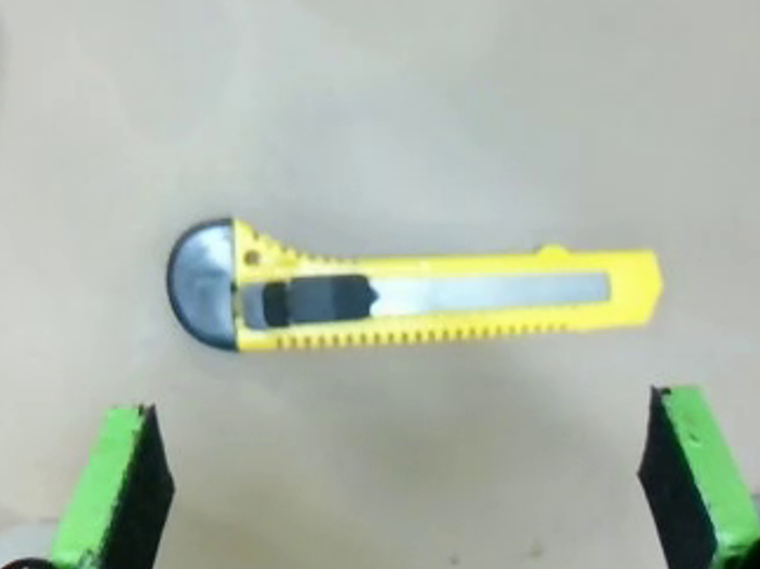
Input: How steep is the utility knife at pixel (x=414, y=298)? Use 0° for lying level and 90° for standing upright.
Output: 6 deg
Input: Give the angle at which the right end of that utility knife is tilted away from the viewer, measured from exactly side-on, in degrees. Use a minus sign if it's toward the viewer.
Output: 18
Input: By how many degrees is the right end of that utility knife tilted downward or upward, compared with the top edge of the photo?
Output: 1 deg up
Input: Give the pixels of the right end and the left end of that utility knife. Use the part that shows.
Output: (x=662, y=291) and (x=167, y=299)
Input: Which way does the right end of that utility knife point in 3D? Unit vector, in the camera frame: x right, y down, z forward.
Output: (0.97, -0.01, 0.25)
